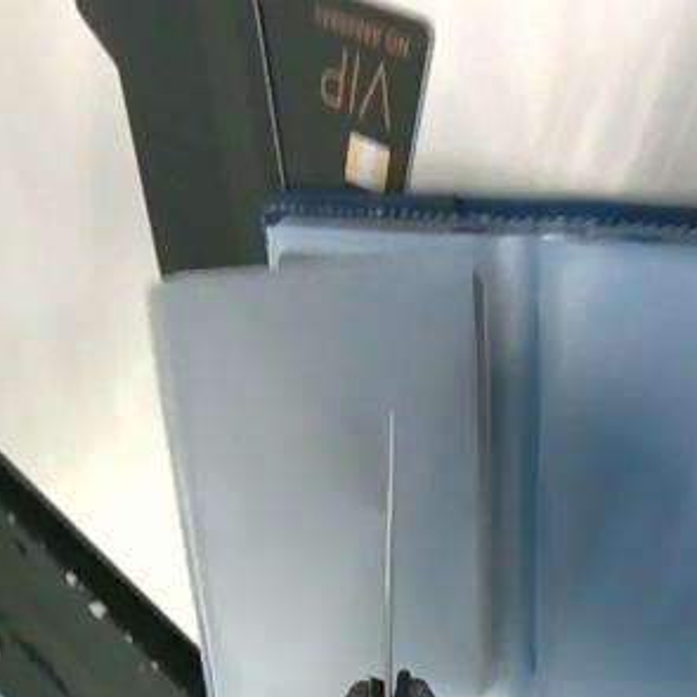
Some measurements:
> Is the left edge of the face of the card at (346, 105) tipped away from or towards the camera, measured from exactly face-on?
away
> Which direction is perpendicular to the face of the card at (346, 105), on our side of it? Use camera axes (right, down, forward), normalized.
[-0.73, 0.20, -0.65]
